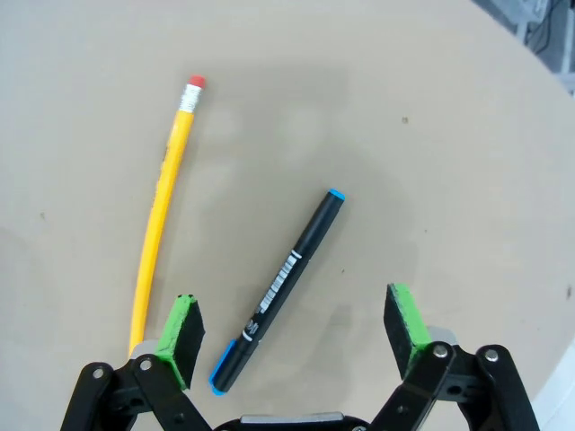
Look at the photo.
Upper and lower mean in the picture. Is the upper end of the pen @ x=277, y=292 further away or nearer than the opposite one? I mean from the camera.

nearer

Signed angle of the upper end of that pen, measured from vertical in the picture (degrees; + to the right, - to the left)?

32

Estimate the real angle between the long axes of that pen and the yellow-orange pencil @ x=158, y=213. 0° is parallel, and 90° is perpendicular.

12°

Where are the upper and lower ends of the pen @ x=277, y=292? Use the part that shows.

x=339, y=191 and x=213, y=392

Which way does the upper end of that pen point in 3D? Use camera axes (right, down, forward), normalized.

[0.51, -0.85, -0.12]

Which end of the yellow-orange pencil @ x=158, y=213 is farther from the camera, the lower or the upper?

lower

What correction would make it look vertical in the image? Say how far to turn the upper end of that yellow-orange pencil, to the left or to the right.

turn it left by 13°

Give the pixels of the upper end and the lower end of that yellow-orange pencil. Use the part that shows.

x=199, y=76 and x=133, y=355

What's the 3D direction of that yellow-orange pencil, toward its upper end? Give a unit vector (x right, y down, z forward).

[0.32, -0.93, -0.18]

